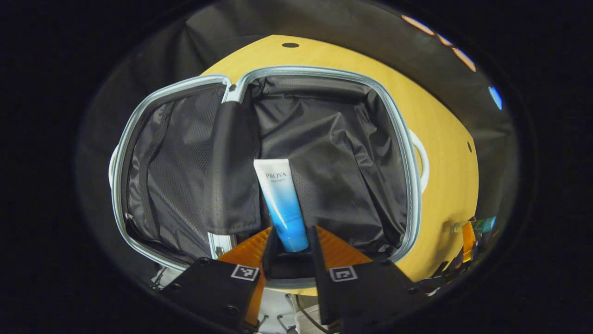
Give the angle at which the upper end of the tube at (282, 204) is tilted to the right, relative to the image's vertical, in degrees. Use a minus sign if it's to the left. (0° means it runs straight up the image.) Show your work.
Ends: upper (269, 156); lower (297, 251)
Result: -16
